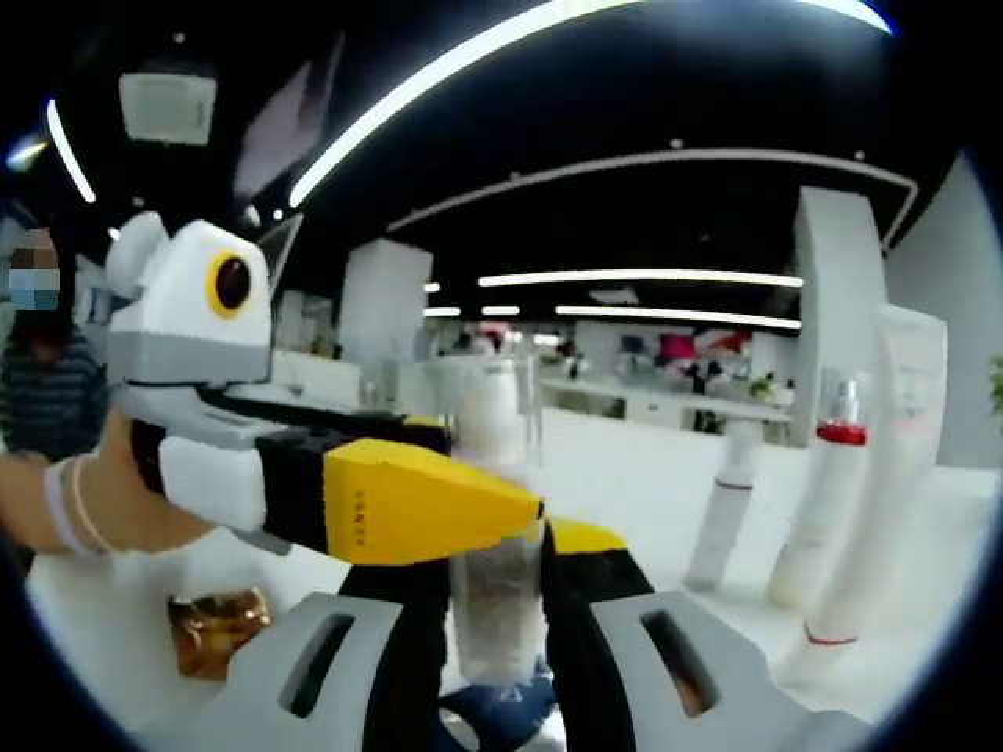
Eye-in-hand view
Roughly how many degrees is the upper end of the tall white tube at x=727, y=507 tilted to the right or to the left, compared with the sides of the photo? 16° right
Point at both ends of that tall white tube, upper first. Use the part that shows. x=747, y=420 and x=697, y=590
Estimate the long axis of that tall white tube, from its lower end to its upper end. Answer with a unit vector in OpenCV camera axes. (0.13, -0.99, -0.01)
